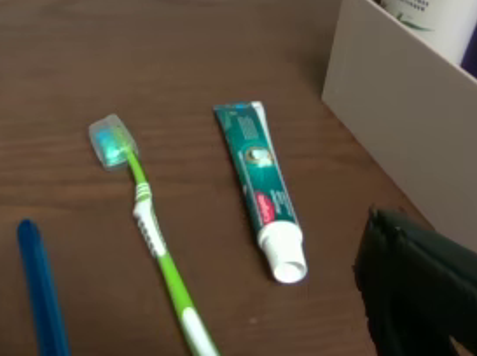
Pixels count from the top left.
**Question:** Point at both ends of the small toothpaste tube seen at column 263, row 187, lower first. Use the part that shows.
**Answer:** column 294, row 282 and column 234, row 101

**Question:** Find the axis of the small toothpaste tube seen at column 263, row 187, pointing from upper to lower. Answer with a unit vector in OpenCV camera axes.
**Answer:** [0.18, 0.70, -0.69]

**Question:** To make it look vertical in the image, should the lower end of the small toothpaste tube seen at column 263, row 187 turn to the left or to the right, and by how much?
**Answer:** turn it 18 degrees to the left

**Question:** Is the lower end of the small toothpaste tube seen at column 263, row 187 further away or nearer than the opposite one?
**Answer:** nearer

